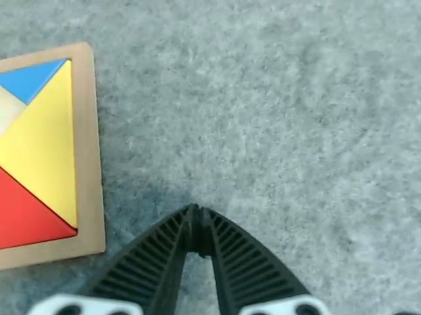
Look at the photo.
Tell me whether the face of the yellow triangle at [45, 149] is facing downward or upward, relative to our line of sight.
Upward.
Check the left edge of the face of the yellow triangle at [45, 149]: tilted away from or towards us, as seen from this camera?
Away from us.
